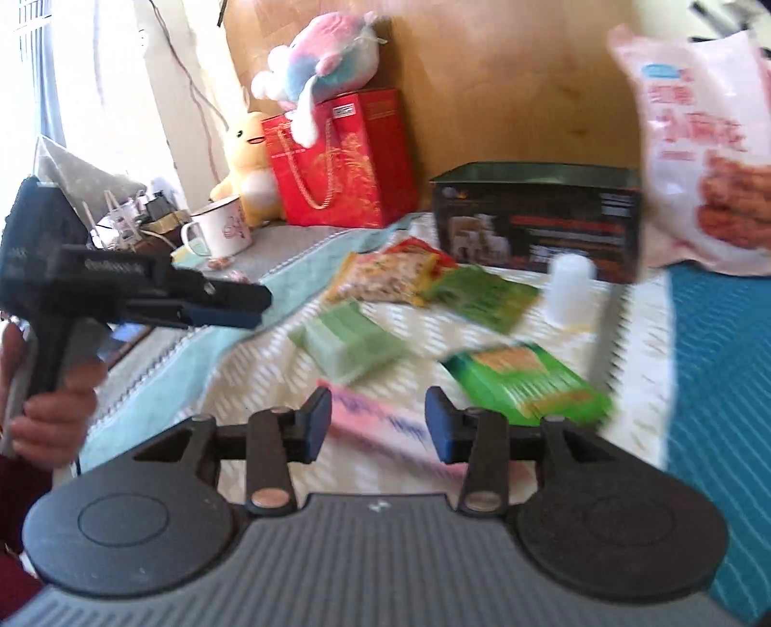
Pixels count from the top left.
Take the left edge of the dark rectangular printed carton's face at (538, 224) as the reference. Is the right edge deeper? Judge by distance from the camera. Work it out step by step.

Normal (right, down, forward): [-0.55, 0.48, -0.68]
Result: Nope

